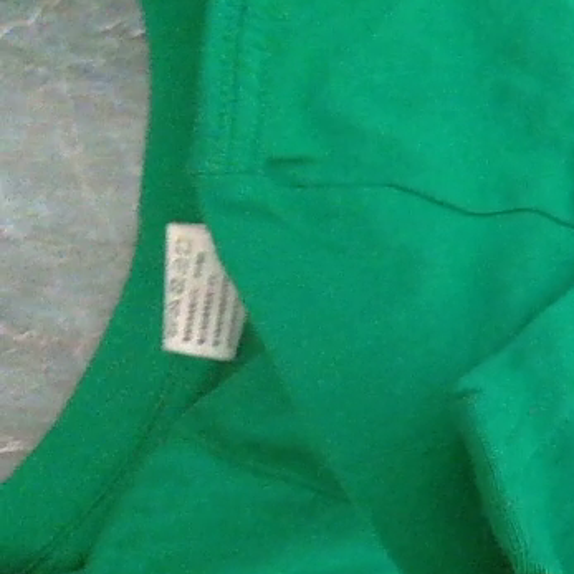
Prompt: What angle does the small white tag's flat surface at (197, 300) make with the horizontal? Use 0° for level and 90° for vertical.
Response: 4°

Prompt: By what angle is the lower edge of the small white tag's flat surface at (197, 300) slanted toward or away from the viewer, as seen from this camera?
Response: toward the viewer by 3°

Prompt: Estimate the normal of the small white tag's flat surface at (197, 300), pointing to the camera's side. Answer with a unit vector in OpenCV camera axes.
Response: (0.01, -0.08, -1.00)

